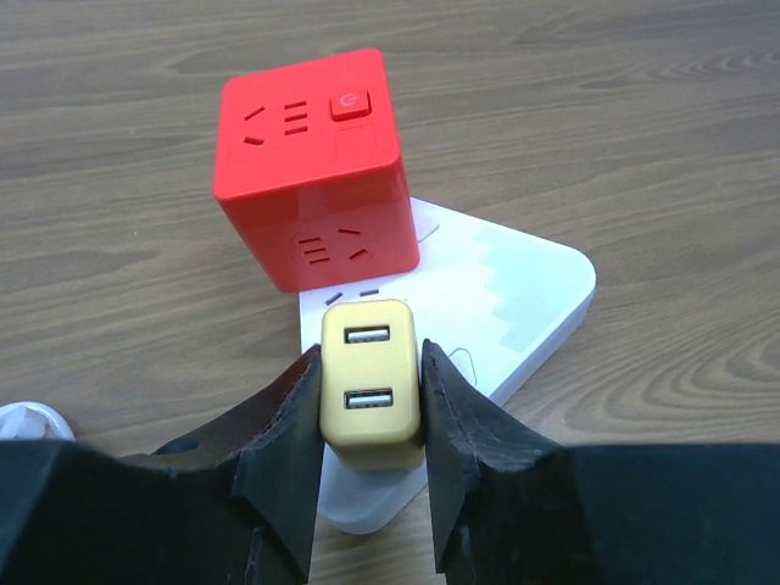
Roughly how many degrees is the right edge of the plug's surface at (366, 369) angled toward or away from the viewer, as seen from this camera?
6° toward the viewer

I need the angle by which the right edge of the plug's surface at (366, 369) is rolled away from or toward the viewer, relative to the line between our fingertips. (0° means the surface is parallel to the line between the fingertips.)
2° toward the viewer

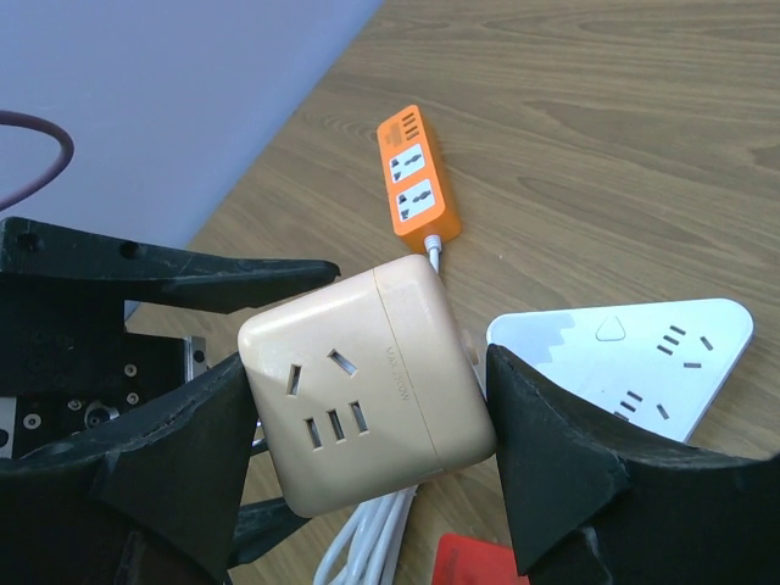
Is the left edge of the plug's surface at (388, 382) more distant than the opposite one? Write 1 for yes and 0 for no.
1

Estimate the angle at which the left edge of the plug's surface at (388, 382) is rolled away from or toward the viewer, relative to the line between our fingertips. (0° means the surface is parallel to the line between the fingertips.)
8° away from the viewer

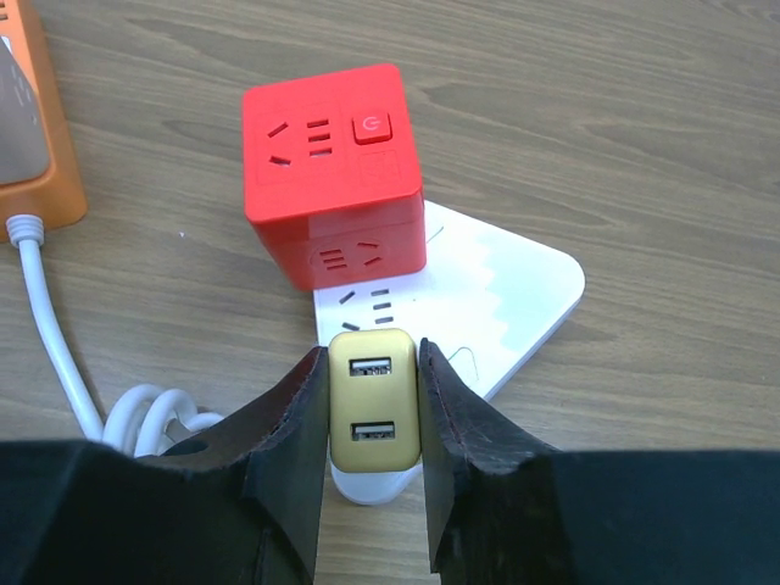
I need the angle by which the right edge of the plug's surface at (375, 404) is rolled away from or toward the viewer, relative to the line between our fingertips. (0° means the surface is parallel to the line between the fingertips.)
3° away from the viewer

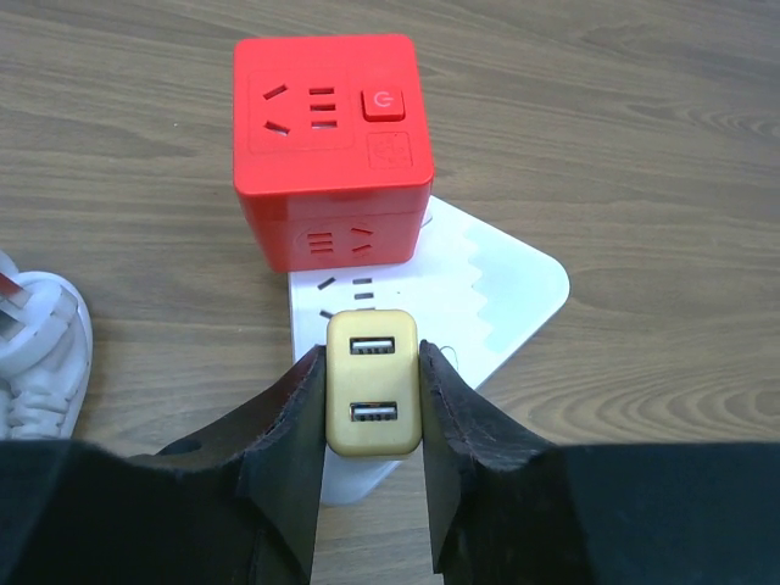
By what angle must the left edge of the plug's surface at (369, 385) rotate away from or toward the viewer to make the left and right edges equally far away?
turn it 2° away from the viewer

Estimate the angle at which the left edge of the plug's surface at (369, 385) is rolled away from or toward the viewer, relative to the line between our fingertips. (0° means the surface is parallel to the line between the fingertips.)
5° toward the viewer

